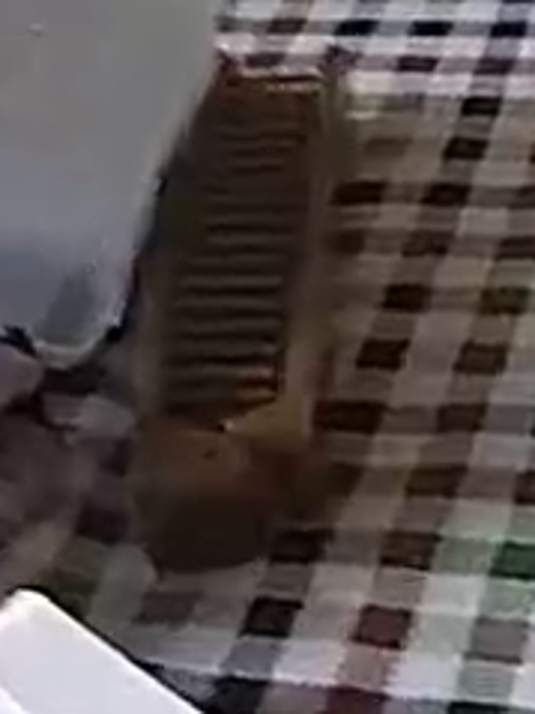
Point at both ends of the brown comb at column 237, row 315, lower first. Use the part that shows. column 210, row 572 and column 268, row 58
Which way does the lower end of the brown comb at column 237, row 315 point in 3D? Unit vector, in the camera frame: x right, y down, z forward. [-0.06, 0.65, -0.76]
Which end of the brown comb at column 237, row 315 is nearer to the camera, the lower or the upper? Lower.
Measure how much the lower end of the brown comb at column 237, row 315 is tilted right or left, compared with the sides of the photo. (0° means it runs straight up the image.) Left by 6°.
